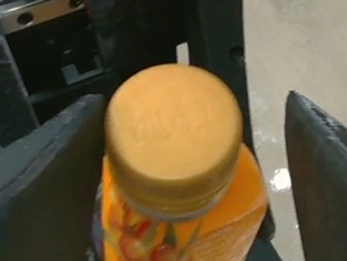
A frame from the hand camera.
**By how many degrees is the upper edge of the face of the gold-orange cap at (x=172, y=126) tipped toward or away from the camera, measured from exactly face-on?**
away by 27°

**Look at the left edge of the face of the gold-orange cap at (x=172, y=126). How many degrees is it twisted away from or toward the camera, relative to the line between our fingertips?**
toward by 1°

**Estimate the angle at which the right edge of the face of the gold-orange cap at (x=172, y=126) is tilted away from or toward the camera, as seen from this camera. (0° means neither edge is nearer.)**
toward by 1°

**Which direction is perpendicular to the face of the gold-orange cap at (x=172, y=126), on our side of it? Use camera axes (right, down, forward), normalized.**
x=-0.02, y=-0.45, z=-0.89

